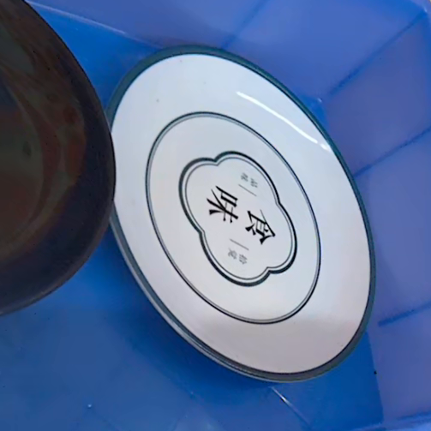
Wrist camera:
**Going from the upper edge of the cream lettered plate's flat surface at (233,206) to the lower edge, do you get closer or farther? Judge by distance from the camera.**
closer

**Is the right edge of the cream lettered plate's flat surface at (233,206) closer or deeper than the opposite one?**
deeper

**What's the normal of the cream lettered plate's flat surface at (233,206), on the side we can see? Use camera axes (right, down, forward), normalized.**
x=0.55, y=-0.41, z=-0.73

